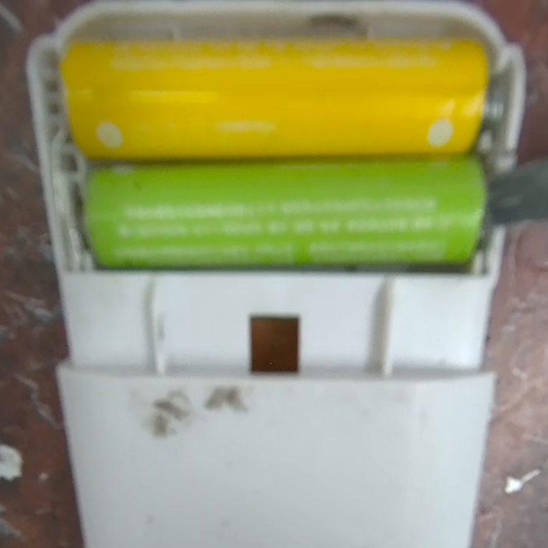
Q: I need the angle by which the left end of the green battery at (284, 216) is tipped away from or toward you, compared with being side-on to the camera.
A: 1° away from me.
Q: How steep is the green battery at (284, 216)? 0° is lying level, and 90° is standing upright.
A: 0°.
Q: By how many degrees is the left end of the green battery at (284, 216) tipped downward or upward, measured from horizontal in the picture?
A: 0°.
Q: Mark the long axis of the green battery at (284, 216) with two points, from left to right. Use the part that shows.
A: (84, 216) and (483, 216)
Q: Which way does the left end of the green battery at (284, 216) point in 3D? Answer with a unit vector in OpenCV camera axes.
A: x=-1.00, y=0.00, z=0.04
